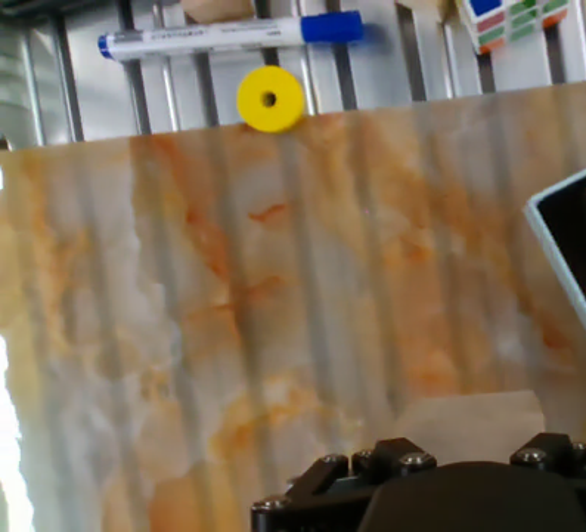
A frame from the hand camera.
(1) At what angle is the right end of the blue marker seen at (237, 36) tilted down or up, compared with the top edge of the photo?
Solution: 4° up.
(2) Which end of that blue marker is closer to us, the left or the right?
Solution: Right.
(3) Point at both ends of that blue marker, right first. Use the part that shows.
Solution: (363, 27) and (99, 47)
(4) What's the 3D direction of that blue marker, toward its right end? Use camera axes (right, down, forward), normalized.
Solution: (0.95, -0.07, -0.30)
